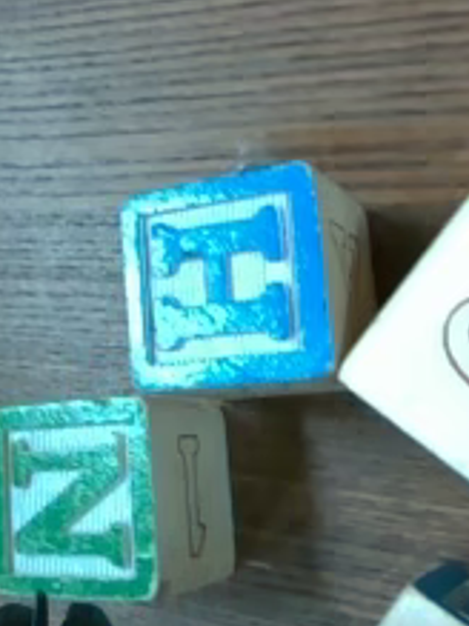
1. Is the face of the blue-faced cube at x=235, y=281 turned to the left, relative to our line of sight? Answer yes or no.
yes
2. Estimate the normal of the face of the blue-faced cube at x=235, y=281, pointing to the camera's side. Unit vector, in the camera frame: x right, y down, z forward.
(-0.38, -0.10, -0.92)
